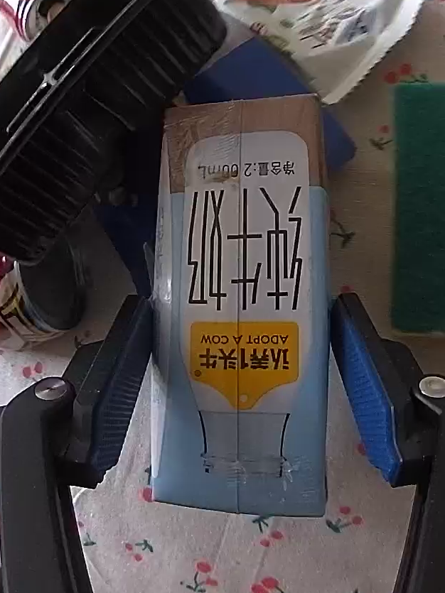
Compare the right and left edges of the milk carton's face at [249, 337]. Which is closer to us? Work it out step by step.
Normal (right, down, forward): (-0.23, -0.04, -0.97)
Result: Right

